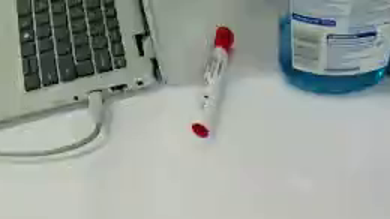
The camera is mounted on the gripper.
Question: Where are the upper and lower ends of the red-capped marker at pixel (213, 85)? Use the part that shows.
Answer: (226, 27) and (201, 137)

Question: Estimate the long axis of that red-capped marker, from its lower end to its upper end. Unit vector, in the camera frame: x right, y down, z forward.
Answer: (0.25, -0.71, 0.66)

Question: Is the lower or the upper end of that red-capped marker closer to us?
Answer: Lower

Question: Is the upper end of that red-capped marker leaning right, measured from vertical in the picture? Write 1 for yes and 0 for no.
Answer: 1

